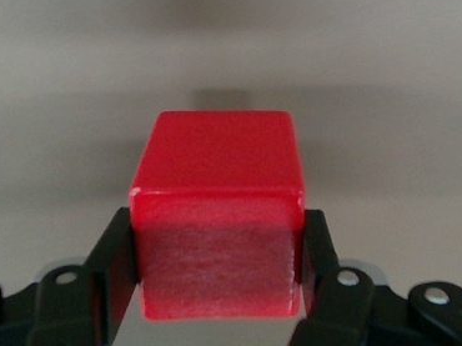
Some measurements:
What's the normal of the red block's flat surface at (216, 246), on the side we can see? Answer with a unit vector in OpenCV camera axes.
x=-0.03, y=0.49, z=-0.87
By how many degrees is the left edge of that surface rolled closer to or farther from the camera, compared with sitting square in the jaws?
0 deg
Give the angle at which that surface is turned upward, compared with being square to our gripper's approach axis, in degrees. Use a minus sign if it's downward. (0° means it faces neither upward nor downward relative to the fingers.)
-11
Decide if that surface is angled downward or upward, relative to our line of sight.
Down
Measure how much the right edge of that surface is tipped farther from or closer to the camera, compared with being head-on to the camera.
4 deg closer
